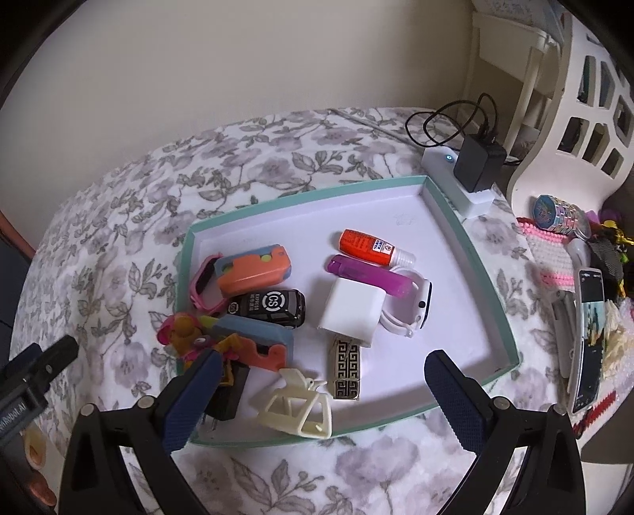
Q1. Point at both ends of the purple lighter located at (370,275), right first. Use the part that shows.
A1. (411,290) and (328,260)

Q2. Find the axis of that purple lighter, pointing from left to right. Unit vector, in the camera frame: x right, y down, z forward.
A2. (0.71, 0.24, -0.66)

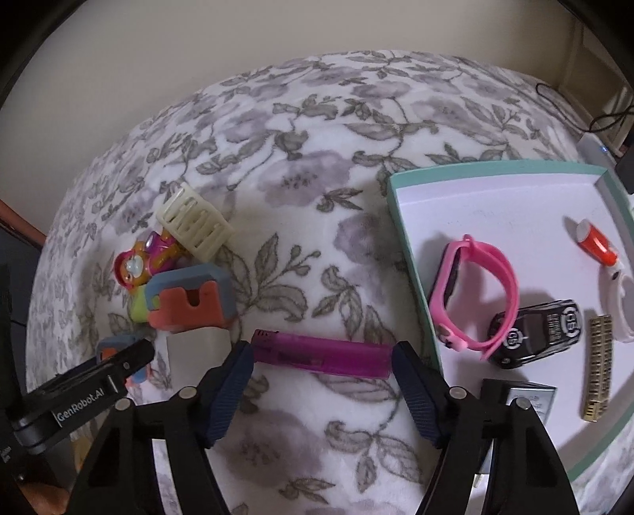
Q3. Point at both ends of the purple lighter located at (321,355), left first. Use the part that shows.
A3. (250,343) and (391,364)

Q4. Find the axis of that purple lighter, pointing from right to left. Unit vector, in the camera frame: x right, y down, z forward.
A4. (-0.97, -0.07, 0.24)

